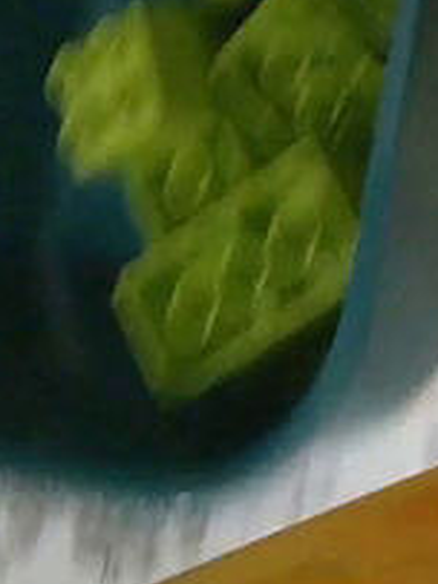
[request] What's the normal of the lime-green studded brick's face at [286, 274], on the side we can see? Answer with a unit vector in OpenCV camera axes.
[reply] x=-0.63, y=0.03, z=-0.78
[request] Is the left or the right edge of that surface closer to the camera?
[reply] right
